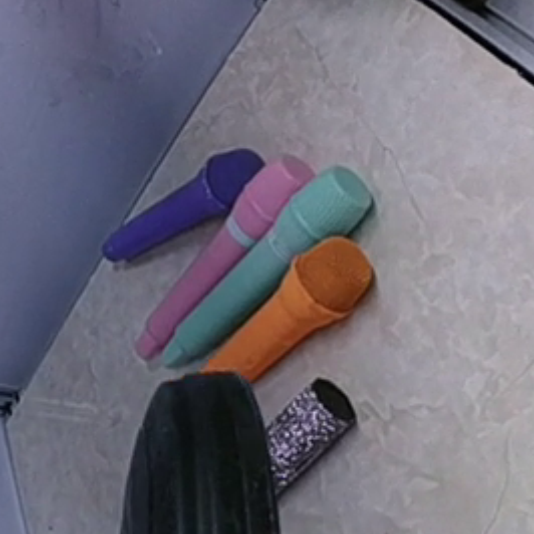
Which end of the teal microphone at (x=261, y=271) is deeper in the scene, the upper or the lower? the lower end
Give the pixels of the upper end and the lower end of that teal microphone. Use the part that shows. (x=356, y=175) and (x=167, y=368)
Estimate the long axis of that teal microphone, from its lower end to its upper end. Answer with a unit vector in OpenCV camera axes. x=0.55, y=-0.56, z=-0.62
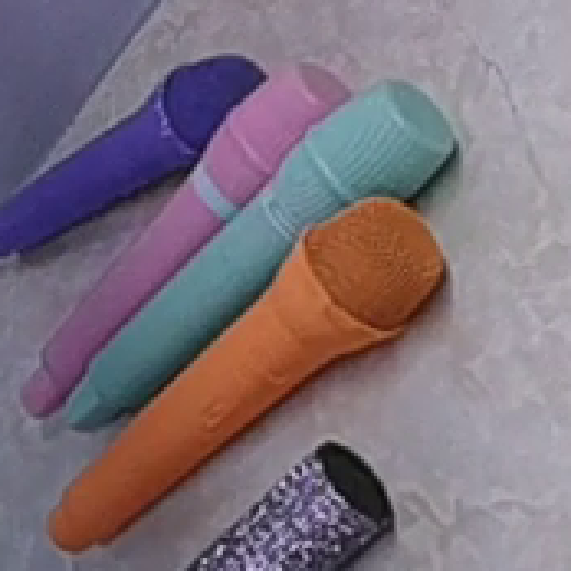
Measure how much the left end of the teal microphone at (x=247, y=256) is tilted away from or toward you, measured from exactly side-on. 38° away from me
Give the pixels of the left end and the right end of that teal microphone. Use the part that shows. (x=76, y=427) and (x=426, y=94)
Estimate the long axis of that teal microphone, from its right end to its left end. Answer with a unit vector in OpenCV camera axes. x=-0.60, y=0.55, z=0.59
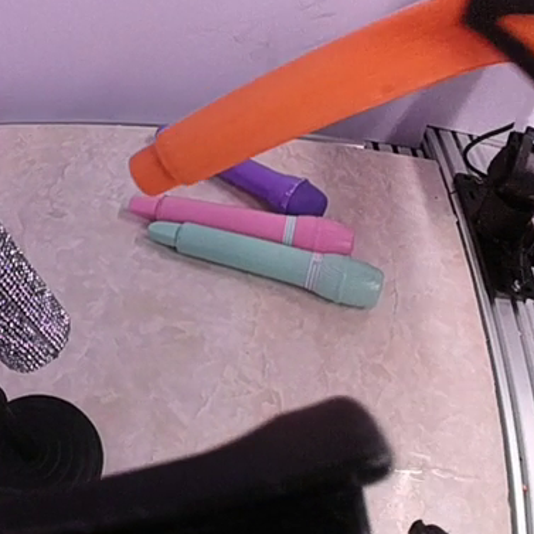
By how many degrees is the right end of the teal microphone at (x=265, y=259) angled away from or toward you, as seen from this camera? 9° toward me
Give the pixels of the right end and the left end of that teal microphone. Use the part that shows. (x=380, y=292) and (x=148, y=228)
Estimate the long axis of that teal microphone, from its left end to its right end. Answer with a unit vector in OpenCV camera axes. x=0.95, y=0.26, z=-0.14
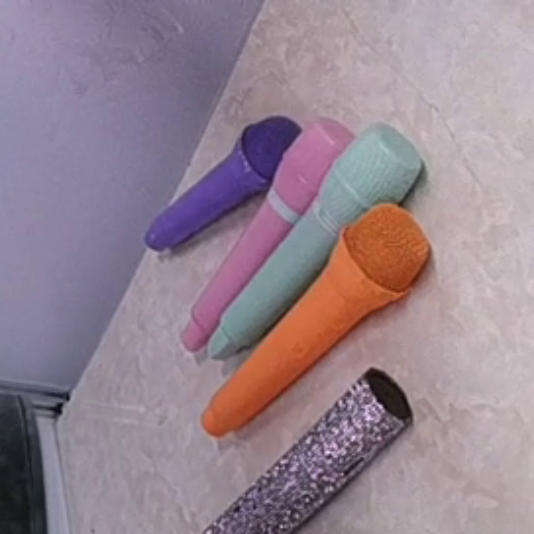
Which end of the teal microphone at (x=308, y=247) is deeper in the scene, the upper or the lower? the lower end
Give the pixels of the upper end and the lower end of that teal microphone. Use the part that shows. (x=400, y=133) and (x=212, y=357)
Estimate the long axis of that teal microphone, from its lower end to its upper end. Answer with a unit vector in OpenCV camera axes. x=0.49, y=-0.58, z=-0.65
